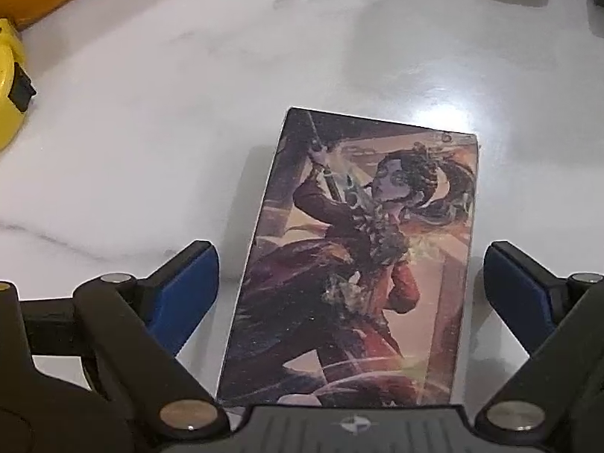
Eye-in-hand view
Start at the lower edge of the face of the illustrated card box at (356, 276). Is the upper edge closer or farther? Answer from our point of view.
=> Farther.
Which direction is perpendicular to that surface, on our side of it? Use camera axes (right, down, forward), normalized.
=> [-0.08, -0.33, -0.94]
